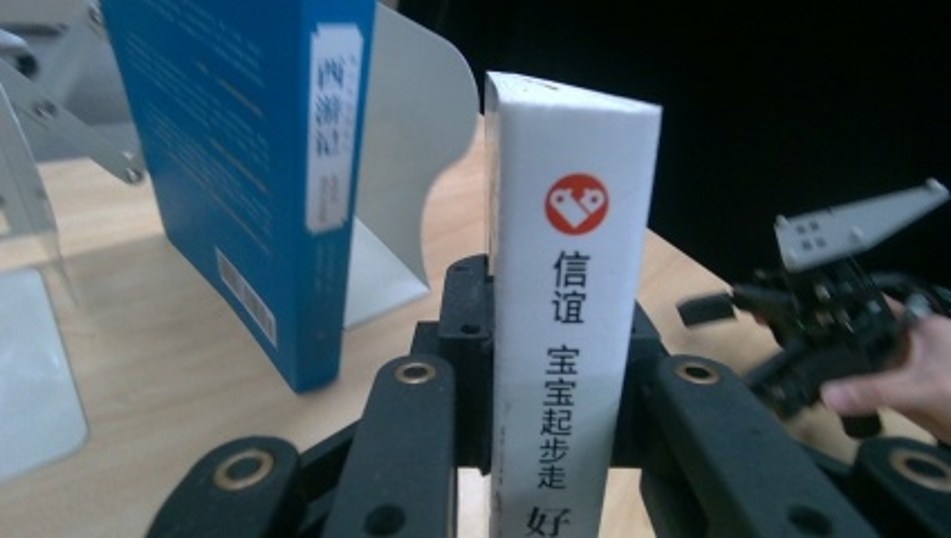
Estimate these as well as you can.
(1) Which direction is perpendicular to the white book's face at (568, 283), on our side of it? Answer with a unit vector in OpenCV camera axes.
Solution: (-0.02, 0.36, -0.93)
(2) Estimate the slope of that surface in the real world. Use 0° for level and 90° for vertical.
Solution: 71°
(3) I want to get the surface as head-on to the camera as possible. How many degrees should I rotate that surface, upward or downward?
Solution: turn it 23° upward
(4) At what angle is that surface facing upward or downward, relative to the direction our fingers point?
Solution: 3° downward
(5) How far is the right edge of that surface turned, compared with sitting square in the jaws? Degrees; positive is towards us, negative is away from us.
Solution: 1
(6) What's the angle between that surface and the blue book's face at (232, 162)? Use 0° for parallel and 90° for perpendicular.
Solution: 40°
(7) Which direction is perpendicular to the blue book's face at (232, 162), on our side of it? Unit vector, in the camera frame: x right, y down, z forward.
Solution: (-0.65, 0.38, -0.66)
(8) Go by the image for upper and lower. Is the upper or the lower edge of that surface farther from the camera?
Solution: the lower edge
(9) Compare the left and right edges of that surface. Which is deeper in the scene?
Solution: the left edge
